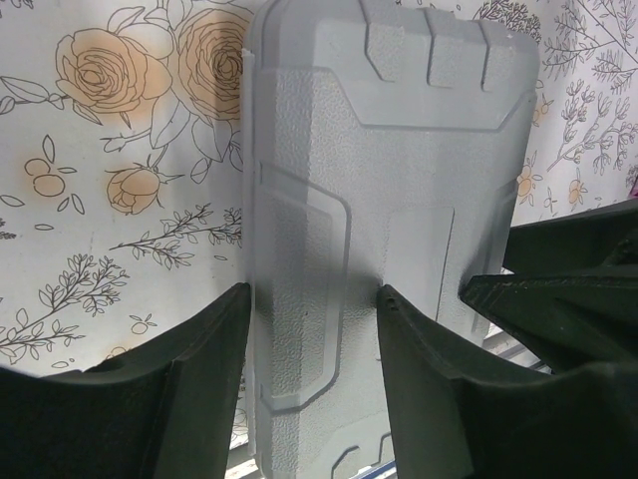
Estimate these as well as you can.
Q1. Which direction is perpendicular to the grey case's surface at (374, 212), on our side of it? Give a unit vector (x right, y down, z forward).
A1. x=0.45, y=0.30, z=-0.84

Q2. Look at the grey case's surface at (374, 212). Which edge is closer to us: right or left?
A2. the left edge

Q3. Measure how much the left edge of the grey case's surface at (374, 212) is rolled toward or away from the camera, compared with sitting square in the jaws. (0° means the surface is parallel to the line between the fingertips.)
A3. toward the camera by 26 degrees

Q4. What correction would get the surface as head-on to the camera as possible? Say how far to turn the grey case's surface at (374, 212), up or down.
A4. turn it up by 17 degrees

